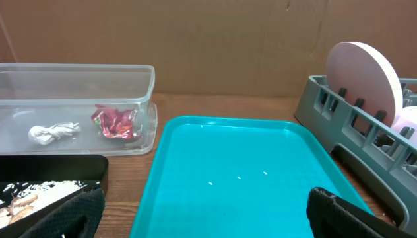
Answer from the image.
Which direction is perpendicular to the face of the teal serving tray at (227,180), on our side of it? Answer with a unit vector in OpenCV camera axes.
(0.07, -0.86, -0.50)

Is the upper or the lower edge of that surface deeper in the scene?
The upper edge

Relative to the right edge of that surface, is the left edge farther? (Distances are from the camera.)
No

